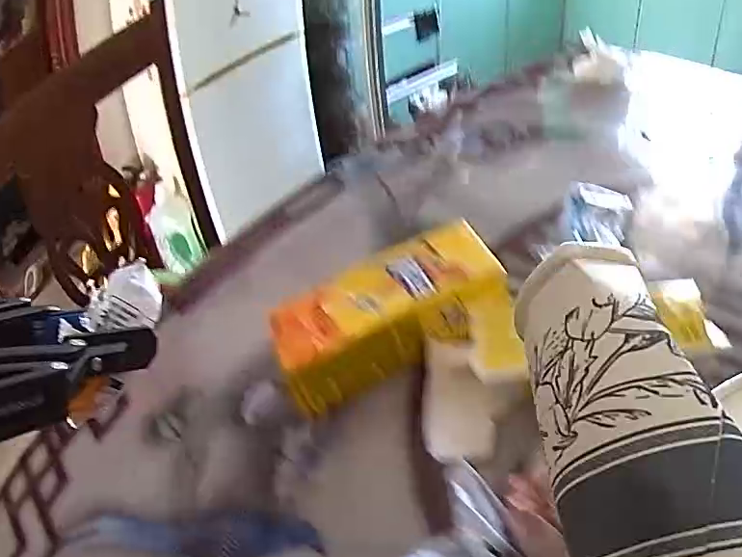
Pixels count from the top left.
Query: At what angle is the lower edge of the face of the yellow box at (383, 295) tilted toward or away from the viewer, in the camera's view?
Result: Toward by 52 deg
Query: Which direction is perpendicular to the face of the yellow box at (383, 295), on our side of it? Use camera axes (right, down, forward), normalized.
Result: x=-0.27, y=-0.77, z=-0.57
